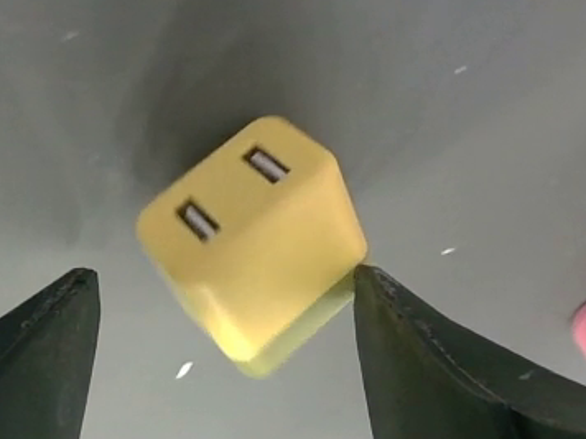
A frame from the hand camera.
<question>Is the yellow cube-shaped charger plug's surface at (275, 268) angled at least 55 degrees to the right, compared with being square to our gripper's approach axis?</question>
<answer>No.</answer>
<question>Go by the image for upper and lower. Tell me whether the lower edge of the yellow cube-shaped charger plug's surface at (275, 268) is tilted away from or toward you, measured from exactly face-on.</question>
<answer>Away.</answer>
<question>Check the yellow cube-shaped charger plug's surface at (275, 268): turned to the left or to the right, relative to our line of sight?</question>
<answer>Right.</answer>
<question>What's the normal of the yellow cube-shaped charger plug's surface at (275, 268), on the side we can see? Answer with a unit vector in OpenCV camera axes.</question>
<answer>x=0.55, y=0.42, z=-0.73</answer>
